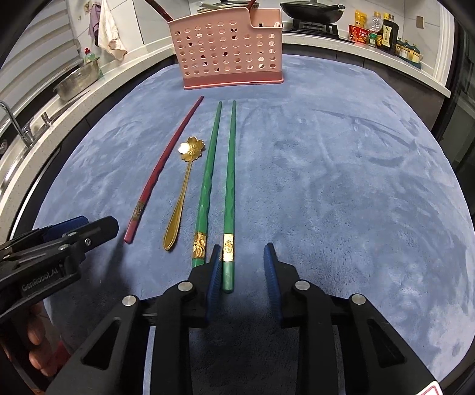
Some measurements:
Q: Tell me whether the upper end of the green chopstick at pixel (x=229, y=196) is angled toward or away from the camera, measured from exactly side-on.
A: Away
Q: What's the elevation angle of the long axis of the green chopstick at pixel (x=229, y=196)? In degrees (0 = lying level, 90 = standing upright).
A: 1 deg
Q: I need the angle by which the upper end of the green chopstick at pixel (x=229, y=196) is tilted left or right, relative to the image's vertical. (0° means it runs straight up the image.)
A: 2 deg right
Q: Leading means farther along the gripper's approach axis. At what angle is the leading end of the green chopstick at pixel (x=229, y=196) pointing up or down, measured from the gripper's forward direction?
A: 42 deg up
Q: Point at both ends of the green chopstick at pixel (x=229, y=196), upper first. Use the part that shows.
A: (x=234, y=100) and (x=227, y=292)
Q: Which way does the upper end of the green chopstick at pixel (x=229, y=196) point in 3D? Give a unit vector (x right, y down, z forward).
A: [0.00, -0.81, 0.58]
